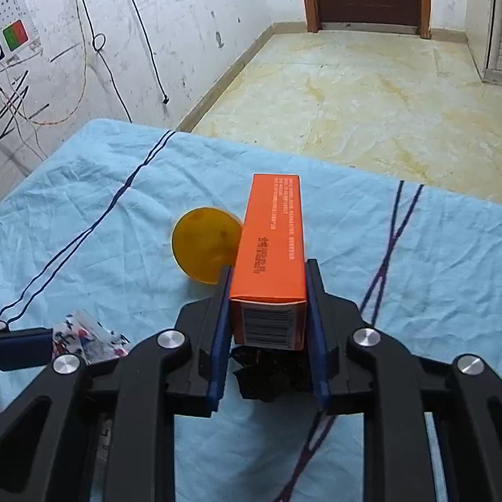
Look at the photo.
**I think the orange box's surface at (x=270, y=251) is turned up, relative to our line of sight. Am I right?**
yes

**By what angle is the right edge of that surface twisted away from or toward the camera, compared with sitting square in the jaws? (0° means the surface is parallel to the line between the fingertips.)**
toward by 4 degrees

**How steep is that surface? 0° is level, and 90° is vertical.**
20 degrees

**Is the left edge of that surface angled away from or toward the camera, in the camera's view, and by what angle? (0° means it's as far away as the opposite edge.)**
away by 5 degrees

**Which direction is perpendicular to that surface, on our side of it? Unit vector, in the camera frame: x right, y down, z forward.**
(-0.09, -0.80, -0.60)

